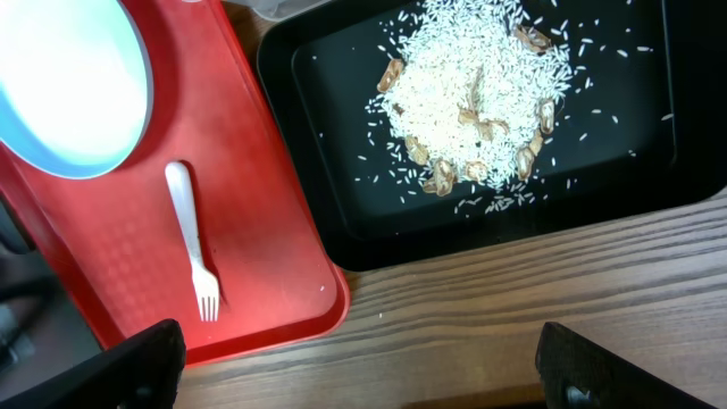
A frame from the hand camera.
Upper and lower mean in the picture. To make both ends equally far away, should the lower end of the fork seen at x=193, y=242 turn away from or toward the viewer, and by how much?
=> Turn it toward the viewer by 21°.
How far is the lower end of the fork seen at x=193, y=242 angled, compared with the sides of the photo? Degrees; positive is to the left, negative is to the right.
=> -14
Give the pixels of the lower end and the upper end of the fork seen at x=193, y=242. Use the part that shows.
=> x=214, y=321 and x=173, y=162
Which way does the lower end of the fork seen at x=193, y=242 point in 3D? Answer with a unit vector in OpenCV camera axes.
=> [0.09, 0.94, 0.32]
